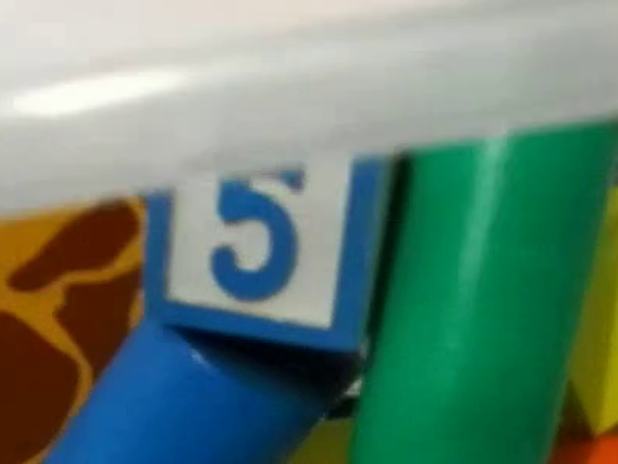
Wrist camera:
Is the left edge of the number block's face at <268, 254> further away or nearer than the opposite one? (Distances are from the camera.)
further away
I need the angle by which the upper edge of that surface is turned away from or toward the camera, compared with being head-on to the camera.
8 degrees toward the camera
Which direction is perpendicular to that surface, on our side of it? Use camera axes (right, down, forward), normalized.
x=-0.18, y=0.12, z=-0.98
